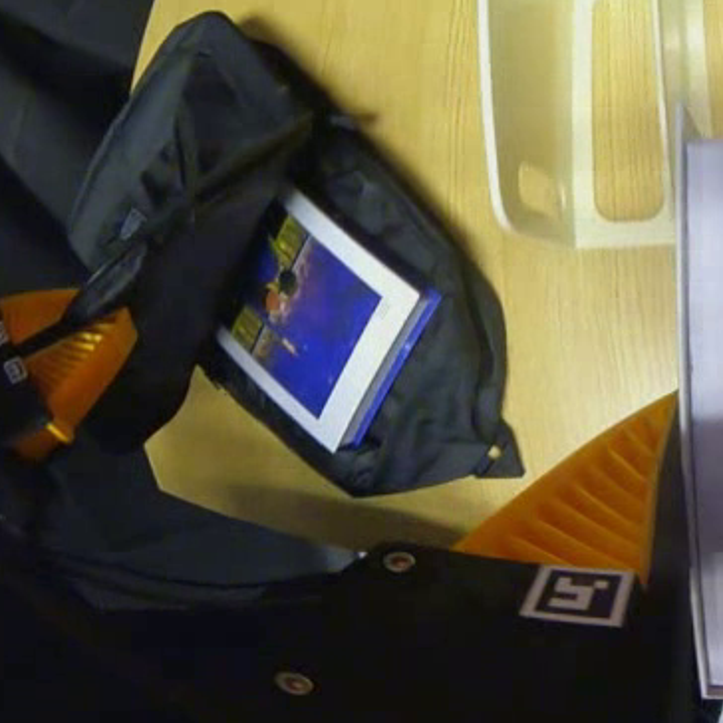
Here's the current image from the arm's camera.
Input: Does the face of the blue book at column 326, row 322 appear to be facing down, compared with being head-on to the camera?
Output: yes
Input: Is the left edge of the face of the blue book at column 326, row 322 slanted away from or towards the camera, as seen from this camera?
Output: away
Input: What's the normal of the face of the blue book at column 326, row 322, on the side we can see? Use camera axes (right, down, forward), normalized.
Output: [-0.58, 0.21, -0.79]
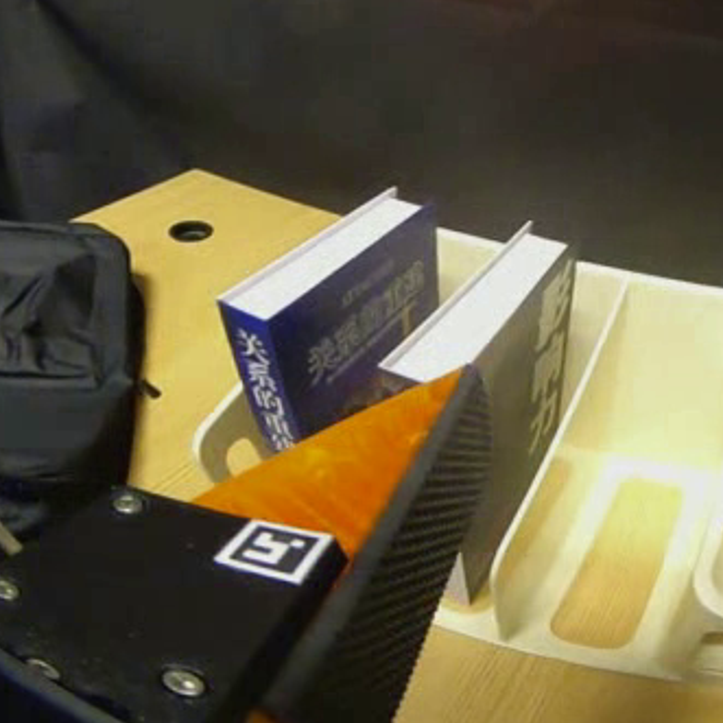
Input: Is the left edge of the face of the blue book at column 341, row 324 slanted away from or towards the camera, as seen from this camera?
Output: towards
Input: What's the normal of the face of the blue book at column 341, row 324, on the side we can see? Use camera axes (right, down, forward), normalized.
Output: [0.82, 0.35, -0.46]
